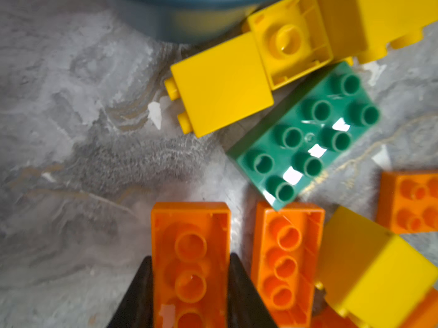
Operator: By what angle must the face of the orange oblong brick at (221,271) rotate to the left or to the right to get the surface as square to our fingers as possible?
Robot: turn it to the left by 2°
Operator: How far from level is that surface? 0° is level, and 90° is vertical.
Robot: 14°
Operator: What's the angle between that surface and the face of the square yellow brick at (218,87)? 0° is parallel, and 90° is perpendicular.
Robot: 14°
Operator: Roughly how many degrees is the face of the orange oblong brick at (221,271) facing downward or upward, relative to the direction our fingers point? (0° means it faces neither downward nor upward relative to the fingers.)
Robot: upward by 32°
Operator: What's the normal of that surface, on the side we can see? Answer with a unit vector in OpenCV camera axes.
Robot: x=0.18, y=-0.03, z=-0.98
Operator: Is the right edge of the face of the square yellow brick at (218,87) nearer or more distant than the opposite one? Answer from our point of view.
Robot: more distant
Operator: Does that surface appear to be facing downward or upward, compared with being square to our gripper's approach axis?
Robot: upward
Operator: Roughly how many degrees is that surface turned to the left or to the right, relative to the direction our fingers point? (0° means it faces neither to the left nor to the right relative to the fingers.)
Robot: to the right by 6°
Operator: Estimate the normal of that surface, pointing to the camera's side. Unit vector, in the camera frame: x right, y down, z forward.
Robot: x=0.24, y=0.20, z=-0.95
